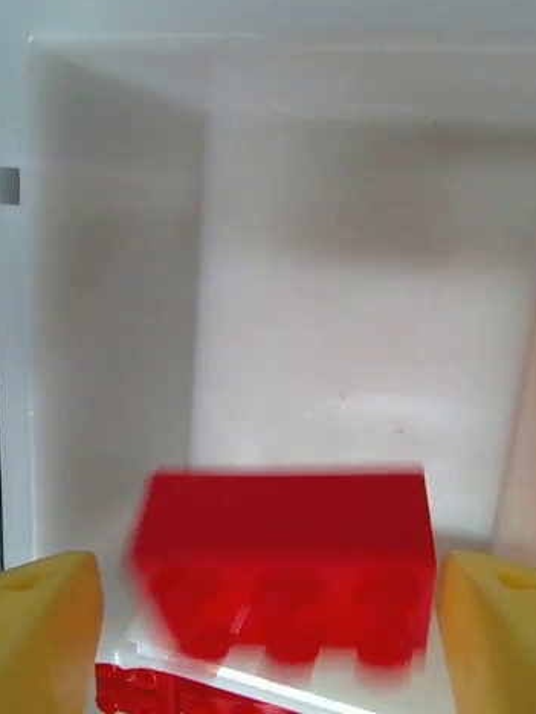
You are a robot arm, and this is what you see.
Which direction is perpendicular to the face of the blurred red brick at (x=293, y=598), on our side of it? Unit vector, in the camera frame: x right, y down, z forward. [-0.10, 0.52, -0.85]
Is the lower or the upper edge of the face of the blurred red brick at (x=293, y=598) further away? Lower
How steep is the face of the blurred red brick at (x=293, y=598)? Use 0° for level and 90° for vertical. 20°
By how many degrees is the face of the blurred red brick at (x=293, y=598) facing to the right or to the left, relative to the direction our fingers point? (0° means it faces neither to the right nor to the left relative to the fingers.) Left by 6°
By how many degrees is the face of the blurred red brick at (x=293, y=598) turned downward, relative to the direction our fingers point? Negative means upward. 5
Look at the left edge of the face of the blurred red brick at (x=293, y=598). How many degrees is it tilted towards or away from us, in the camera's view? Away by 7°
